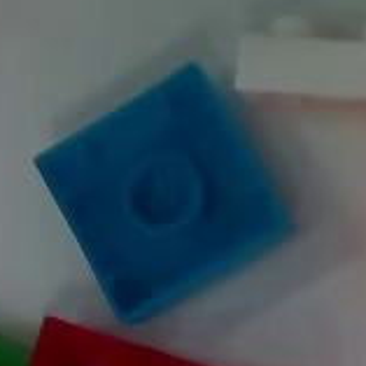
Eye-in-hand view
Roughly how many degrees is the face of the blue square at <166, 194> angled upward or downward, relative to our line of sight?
7° upward
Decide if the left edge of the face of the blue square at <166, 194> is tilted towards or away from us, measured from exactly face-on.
Away from us
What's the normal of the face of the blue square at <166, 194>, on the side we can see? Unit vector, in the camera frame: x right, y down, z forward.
(-0.28, -0.13, -0.95)
